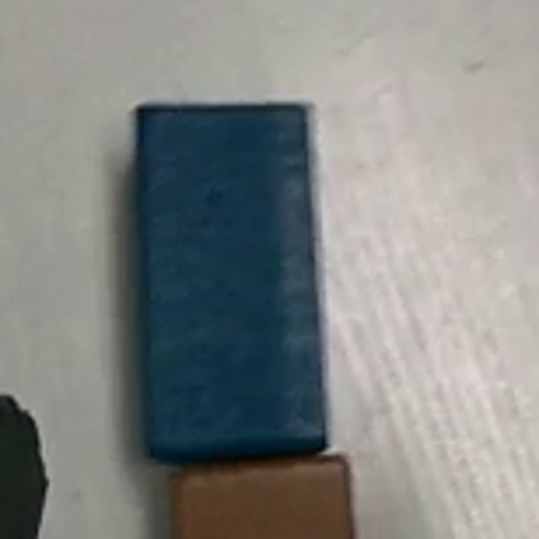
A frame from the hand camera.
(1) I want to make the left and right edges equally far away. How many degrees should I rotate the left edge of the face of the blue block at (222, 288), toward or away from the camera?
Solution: Turn it away from the camera by 1°
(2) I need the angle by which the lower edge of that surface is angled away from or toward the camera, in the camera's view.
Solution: Toward the camera by 8°
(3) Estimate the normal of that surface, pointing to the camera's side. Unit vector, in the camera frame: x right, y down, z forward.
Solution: (0.06, -0.15, -0.99)
